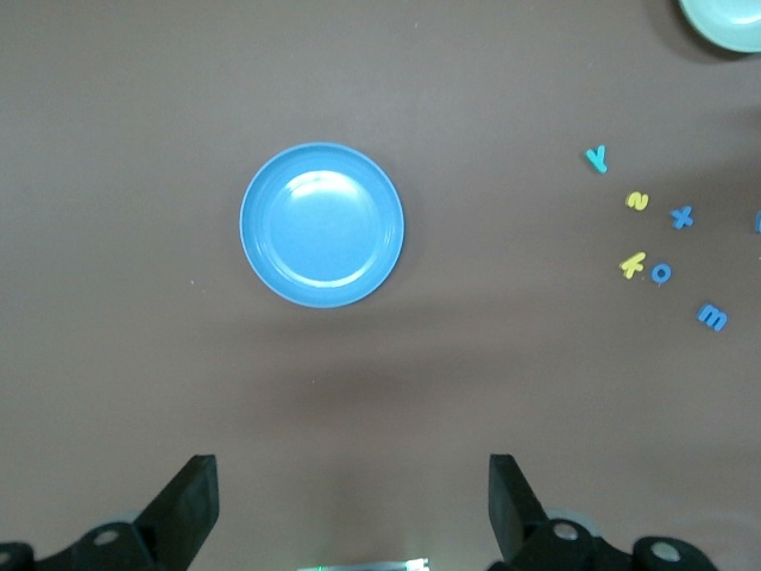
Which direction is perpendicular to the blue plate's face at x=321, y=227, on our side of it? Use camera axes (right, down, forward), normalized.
[0.02, 0.17, -0.98]
